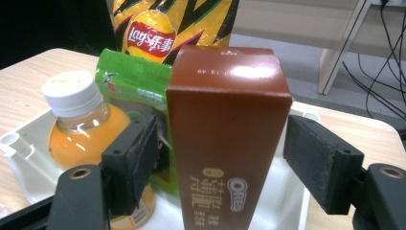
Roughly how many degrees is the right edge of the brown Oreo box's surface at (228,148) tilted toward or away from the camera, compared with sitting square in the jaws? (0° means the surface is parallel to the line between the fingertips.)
toward by 6°
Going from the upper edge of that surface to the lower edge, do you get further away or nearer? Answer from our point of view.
further away
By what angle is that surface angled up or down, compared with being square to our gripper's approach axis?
down by 22°
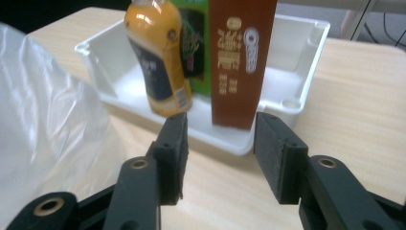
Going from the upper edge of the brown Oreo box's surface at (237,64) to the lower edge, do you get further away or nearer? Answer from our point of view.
further away
